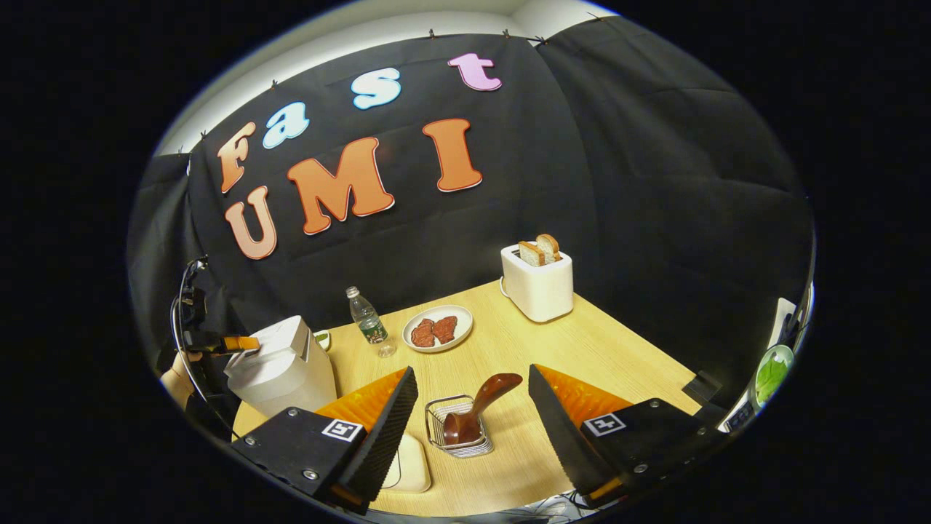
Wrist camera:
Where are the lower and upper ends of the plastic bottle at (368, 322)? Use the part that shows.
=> (390, 355) and (348, 288)
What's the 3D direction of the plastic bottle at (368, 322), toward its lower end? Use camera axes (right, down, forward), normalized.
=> [0.32, 0.91, 0.26]
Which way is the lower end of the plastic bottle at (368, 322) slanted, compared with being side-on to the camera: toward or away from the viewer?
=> Away from the viewer.
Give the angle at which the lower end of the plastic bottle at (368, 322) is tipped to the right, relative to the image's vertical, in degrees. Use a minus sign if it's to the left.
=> 32
